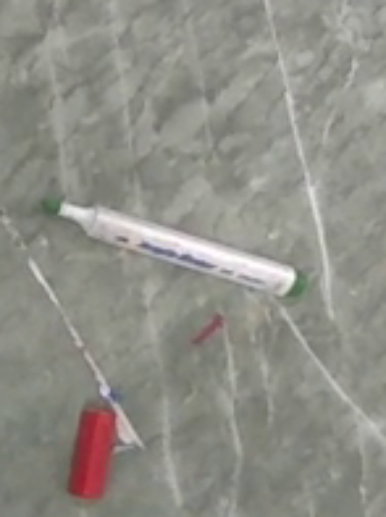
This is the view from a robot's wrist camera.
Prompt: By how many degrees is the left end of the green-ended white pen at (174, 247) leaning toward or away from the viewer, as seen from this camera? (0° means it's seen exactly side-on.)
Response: 16 degrees toward.

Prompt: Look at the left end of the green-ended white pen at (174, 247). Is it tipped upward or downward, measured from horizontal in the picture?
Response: Up.

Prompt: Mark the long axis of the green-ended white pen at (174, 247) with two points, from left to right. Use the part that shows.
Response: (45, 206) and (302, 287)

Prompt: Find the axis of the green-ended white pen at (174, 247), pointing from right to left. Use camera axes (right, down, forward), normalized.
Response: [-0.91, -0.29, -0.29]

